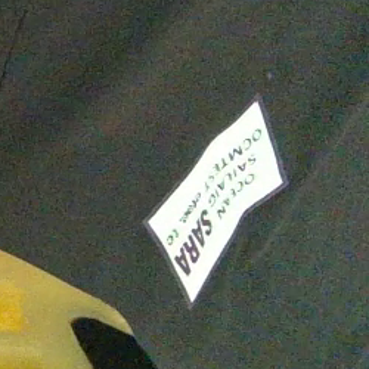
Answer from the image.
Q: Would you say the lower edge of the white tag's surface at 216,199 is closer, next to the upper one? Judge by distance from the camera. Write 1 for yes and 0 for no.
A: 0
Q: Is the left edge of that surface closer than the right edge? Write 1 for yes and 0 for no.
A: 1
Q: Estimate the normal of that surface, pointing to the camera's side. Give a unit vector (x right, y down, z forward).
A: x=0.81, y=0.33, z=-0.49
